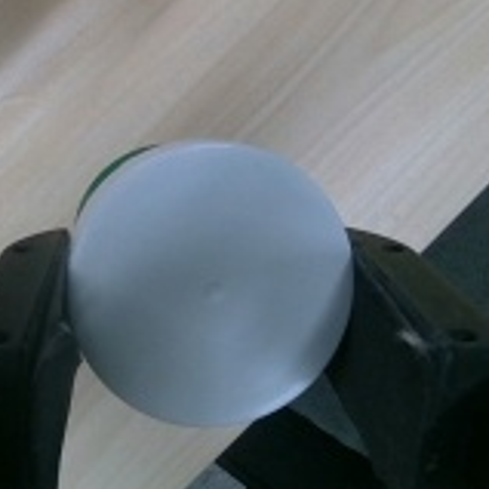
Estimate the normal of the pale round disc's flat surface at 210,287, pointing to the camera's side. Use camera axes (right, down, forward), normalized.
(0.18, 0.09, -0.98)
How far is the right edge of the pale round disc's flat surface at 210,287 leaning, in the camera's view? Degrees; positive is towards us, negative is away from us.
-8
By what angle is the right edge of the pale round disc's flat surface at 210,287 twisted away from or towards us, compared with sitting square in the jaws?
1 degree away
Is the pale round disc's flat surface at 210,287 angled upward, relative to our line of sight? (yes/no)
no
